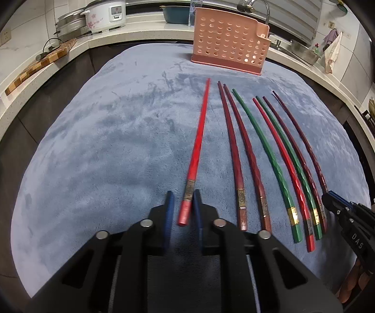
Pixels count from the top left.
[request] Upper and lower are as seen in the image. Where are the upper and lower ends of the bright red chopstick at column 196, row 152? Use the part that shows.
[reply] column 208, row 78 and column 181, row 226
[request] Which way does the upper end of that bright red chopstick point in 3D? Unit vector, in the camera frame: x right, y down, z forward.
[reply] (0.18, -0.80, 0.57)
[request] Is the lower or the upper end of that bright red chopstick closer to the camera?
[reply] Lower
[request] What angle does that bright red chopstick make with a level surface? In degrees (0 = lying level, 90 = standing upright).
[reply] 1°
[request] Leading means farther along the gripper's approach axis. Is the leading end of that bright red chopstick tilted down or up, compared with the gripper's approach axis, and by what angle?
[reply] Up by 40°
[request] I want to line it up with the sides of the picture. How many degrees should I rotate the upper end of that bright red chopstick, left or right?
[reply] Turn it left by 10°
